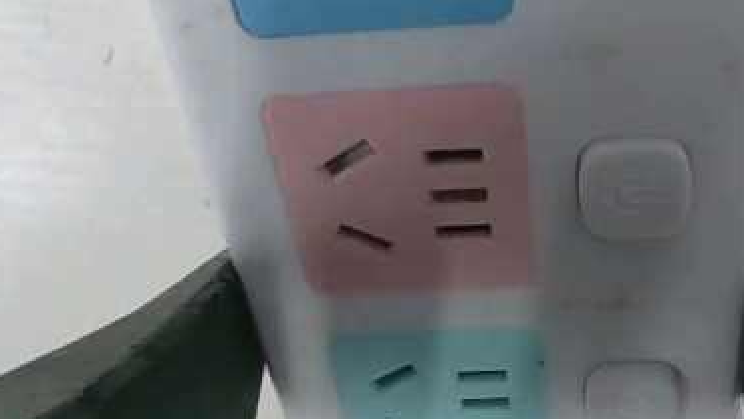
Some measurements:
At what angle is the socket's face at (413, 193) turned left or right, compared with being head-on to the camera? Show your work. Normal (right, down, forward): [-0.17, 0.57, -0.80]
Result: left by 9°
